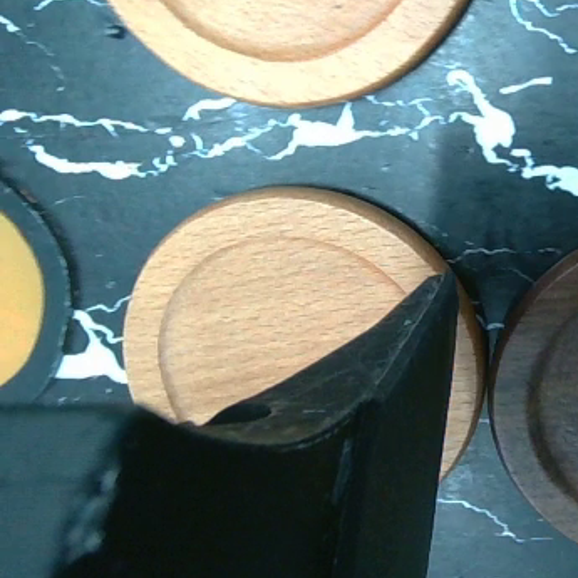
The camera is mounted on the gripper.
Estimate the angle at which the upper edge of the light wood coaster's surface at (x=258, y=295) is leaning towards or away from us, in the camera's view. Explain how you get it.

Normal (right, down, forward): (-0.36, 0.36, -0.86)
Result: 24 degrees towards

